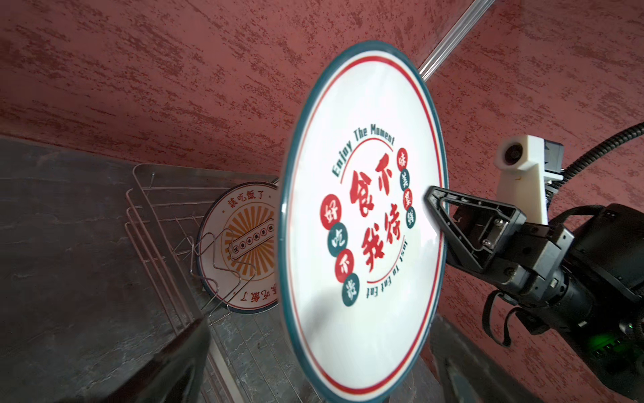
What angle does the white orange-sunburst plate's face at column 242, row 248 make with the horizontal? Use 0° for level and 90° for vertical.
67 deg.
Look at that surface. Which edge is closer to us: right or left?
The right edge.
